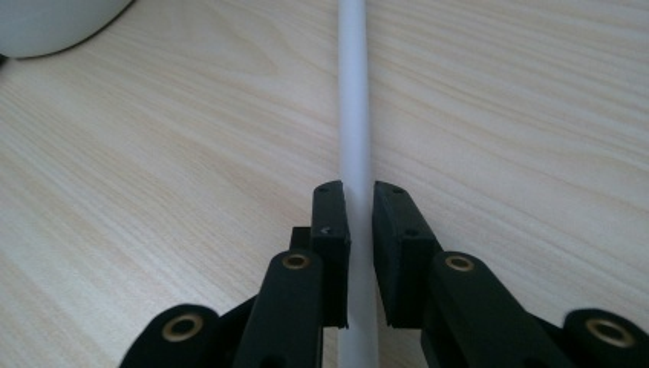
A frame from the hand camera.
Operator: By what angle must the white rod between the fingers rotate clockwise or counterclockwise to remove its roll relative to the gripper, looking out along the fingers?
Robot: Turn it clockwise by 1°.
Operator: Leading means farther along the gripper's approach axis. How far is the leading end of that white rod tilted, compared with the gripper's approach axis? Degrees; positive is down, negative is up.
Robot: -51
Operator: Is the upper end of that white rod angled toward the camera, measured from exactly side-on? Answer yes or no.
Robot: No.
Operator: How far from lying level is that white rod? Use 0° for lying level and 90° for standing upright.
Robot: 4°.
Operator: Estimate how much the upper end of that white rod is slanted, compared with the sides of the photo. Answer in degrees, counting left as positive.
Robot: 3
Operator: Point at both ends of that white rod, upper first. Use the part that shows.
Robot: (349,0) and (367,367)
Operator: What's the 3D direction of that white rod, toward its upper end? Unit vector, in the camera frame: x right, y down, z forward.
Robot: (-0.01, -0.93, 0.36)
